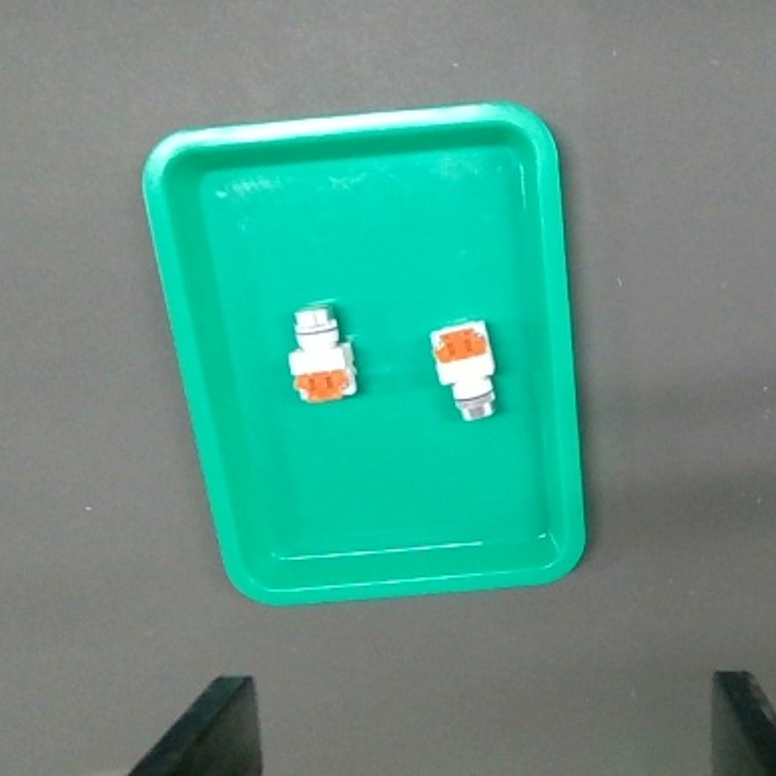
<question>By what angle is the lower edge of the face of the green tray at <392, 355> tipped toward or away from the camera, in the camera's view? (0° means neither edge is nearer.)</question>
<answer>11 degrees away</answer>
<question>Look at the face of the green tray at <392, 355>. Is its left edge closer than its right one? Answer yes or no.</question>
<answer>No</answer>
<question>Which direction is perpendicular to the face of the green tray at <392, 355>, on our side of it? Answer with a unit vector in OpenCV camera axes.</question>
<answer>x=-0.16, y=0.23, z=-0.96</answer>
